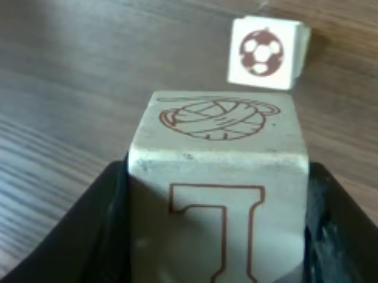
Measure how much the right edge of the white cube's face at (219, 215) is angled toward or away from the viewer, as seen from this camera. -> 0°
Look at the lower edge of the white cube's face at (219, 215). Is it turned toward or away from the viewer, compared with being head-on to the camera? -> away
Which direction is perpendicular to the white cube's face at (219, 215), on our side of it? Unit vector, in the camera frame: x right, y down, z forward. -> (-0.06, 0.38, -0.92)
